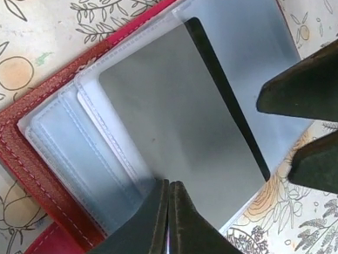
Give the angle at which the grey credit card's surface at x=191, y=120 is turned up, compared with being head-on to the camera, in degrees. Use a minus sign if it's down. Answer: 4
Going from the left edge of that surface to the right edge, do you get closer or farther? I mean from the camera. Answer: Farther.
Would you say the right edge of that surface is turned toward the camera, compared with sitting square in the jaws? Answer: No.
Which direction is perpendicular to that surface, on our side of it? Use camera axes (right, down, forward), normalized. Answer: x=0.57, y=-0.04, z=-0.82
